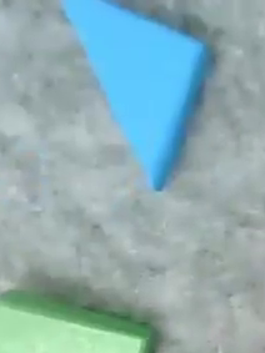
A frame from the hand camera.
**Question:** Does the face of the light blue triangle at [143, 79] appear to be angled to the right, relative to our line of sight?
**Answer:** Nope

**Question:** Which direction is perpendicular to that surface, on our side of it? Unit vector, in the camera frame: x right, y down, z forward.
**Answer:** x=-0.41, y=0.01, z=-0.91

